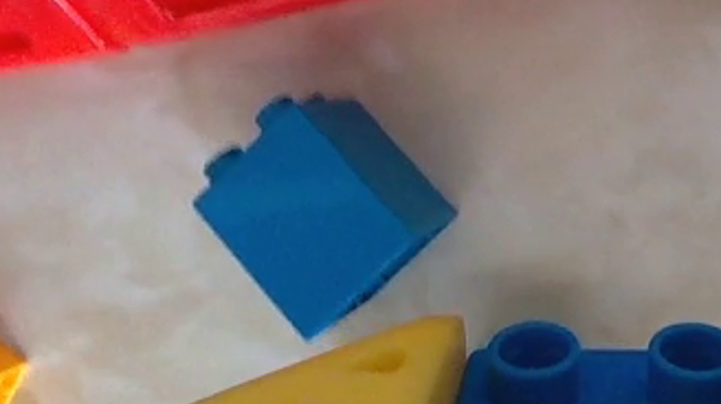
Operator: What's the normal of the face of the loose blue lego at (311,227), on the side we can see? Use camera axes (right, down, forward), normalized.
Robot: x=-0.37, y=0.13, z=-0.92
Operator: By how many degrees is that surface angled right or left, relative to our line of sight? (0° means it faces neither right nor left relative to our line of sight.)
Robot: Left by 25°.
